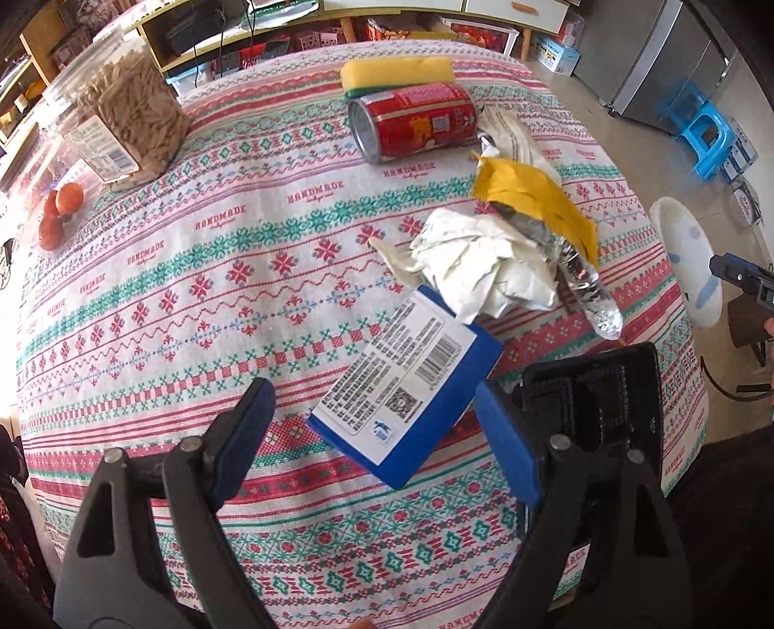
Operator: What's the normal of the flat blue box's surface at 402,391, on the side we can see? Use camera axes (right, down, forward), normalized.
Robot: [0.05, -0.29, -0.96]
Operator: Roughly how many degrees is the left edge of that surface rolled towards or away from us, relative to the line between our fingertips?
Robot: 1° away
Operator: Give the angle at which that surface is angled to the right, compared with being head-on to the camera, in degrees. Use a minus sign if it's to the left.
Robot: 6
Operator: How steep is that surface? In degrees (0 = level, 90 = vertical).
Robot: 2°
